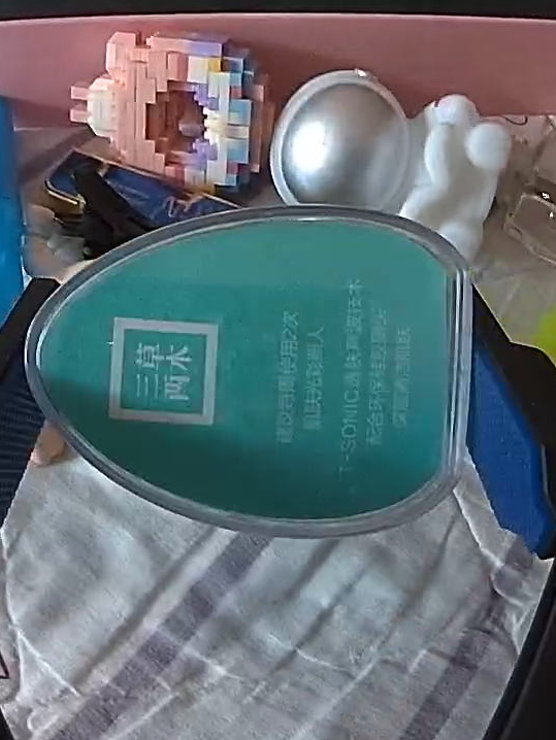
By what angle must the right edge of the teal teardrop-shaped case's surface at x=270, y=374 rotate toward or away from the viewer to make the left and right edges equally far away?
Turn it 4 deg toward the viewer
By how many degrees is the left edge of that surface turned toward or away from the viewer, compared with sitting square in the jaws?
1 deg toward
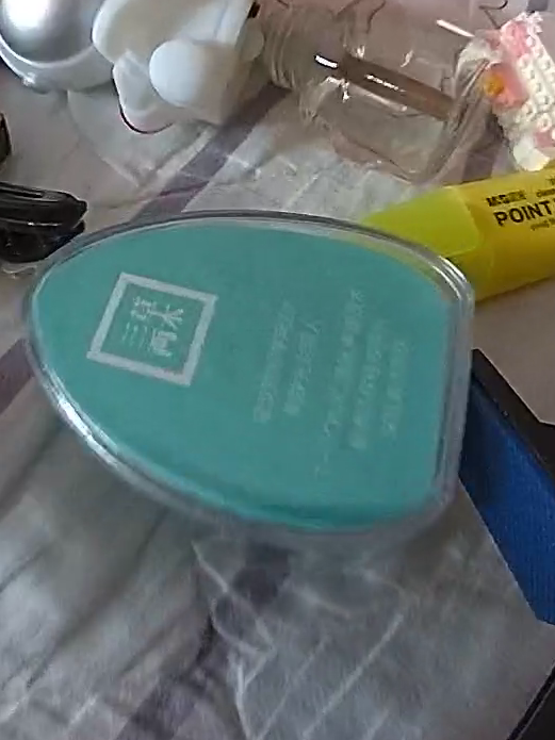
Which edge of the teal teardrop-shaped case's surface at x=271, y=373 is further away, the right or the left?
Right
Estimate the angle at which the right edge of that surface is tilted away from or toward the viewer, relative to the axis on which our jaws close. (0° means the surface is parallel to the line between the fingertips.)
2 deg toward
